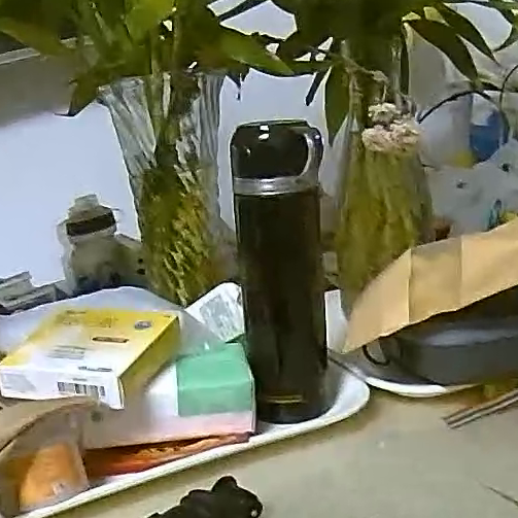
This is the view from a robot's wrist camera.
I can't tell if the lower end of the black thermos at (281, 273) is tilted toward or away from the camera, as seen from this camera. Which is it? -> away
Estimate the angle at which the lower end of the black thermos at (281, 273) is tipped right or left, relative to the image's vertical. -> 5 deg right
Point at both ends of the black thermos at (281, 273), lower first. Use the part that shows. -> (296, 428) and (267, 120)
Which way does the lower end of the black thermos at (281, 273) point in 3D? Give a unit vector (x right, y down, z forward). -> (0.11, 0.97, 0.21)
